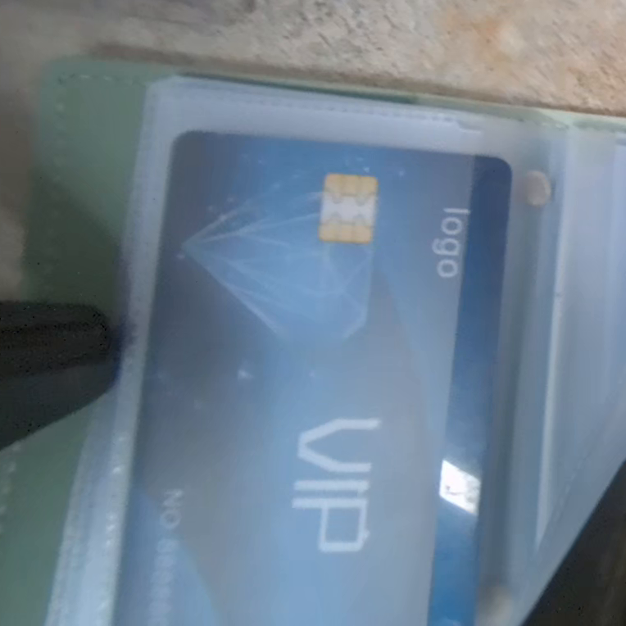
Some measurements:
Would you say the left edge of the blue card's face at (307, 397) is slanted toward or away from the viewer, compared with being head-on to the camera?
away
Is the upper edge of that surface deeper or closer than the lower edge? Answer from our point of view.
closer
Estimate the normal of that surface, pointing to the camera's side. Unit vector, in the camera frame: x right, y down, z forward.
[-0.41, 0.14, -0.90]
